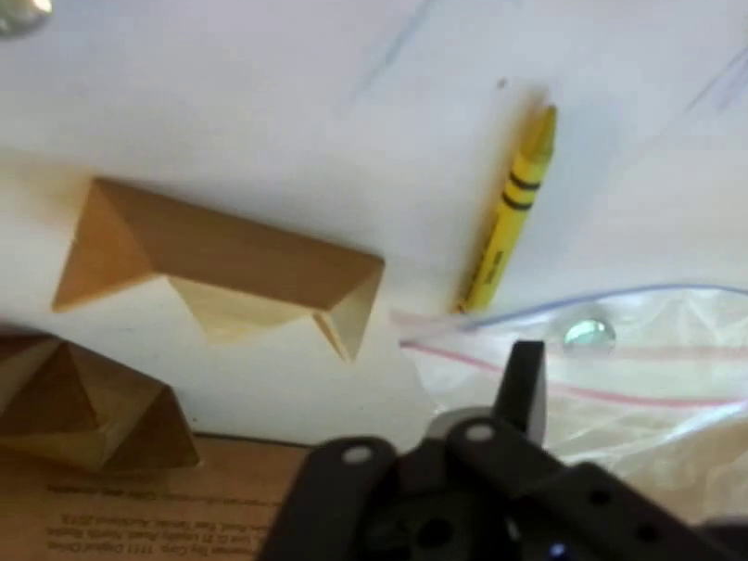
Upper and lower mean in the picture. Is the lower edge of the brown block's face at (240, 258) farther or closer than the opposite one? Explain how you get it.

Normal (right, down, forward): x=0.42, y=-0.53, z=-0.74
Result: closer

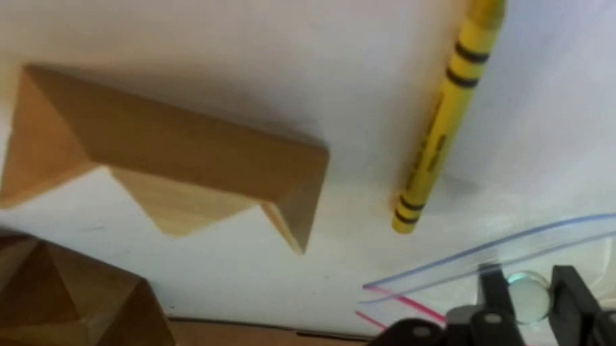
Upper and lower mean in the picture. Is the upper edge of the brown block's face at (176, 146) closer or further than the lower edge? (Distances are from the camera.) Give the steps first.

Normal (right, down, forward): x=0.38, y=-0.59, z=-0.71
Result: further

